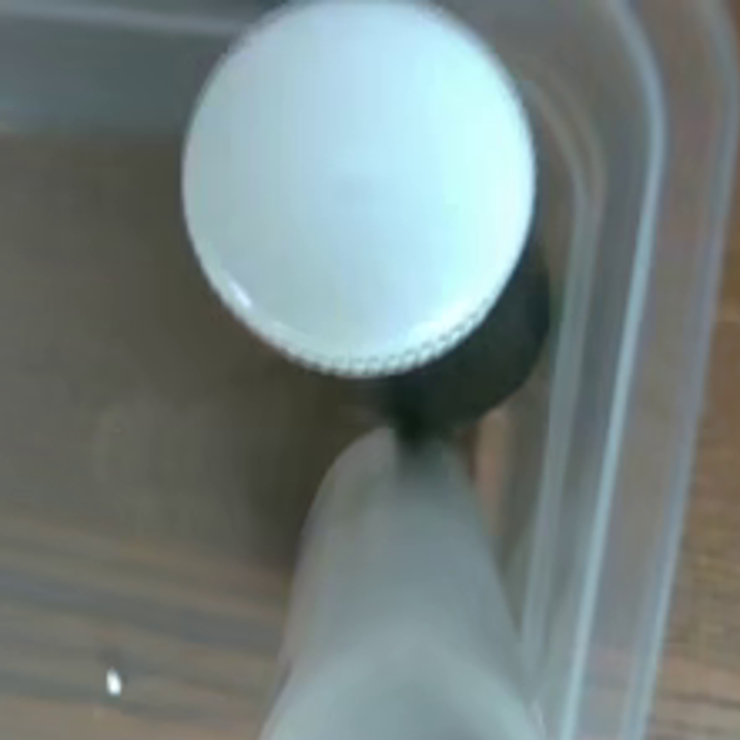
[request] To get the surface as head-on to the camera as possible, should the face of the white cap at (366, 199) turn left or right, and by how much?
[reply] turn it left by 2 deg
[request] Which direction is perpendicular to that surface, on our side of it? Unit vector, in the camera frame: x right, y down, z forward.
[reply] x=0.04, y=0.15, z=-0.99
